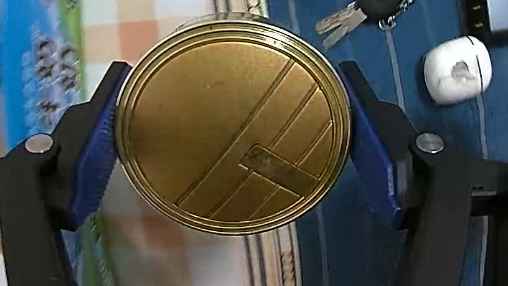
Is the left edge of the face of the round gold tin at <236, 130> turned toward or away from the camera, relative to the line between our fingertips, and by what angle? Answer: 4° away from the camera
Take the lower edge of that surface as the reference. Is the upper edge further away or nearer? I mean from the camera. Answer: Nearer
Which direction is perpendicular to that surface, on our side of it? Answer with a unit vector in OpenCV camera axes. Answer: (0.02, 0.28, -0.96)
